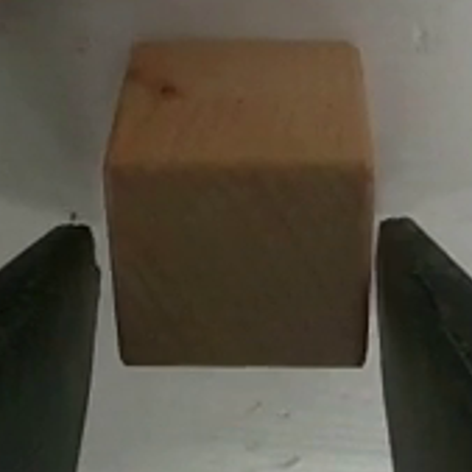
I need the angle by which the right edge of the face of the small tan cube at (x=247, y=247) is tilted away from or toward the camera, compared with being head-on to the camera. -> 2° toward
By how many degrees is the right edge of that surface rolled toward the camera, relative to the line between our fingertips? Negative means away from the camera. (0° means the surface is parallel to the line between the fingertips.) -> 0
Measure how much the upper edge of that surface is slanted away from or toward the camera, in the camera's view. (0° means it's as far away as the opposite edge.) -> 33° toward
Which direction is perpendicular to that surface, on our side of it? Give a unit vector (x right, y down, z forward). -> (-0.03, 0.53, -0.85)
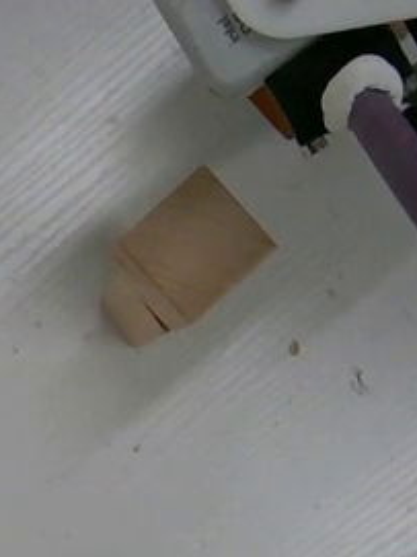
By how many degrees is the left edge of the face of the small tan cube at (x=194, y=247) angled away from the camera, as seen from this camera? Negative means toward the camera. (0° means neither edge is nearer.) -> -12
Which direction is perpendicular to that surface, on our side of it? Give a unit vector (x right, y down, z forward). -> (0.22, -0.12, -0.97)
